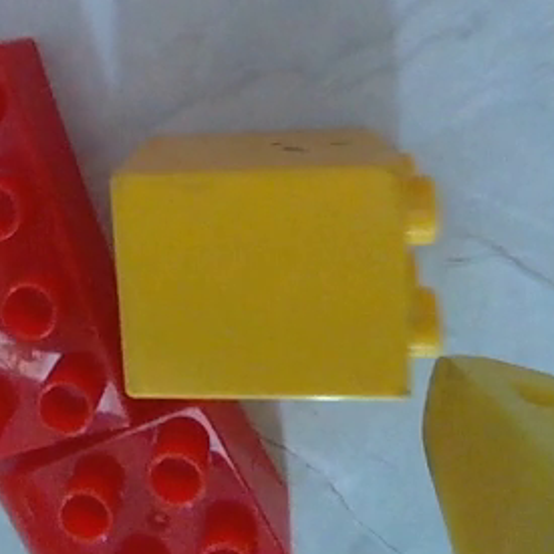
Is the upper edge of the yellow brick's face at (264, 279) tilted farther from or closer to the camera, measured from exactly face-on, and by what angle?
Closer by 21 degrees

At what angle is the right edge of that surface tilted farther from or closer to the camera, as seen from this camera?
Closer by 4 degrees

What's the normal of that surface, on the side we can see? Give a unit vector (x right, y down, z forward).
[-0.05, 0.35, -0.93]

